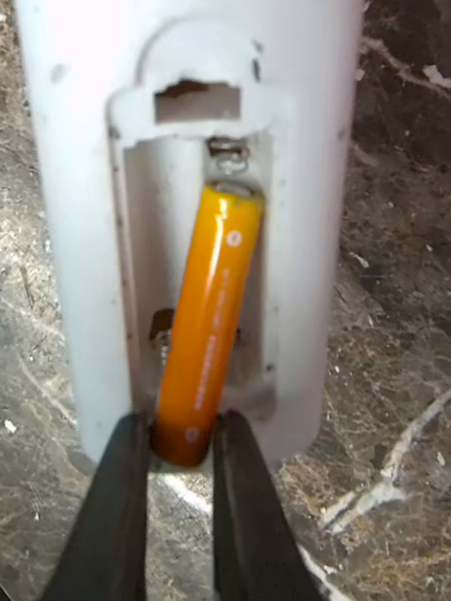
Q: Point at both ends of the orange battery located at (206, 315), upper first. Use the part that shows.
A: (236, 185) and (172, 463)
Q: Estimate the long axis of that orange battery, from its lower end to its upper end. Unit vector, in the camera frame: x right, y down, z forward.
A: x=0.24, y=-0.88, z=-0.40
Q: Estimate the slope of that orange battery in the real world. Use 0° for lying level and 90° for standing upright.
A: 9 degrees
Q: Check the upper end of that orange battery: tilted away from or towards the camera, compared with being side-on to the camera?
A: Towards
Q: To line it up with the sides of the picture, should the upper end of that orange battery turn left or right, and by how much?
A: Turn it 13 degrees left
